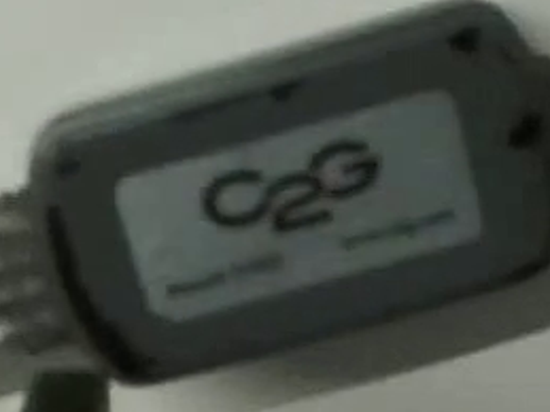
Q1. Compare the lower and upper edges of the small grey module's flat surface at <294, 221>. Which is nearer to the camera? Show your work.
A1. Normal (right, down, forward): [0.05, 0.31, -0.95]
Result: upper

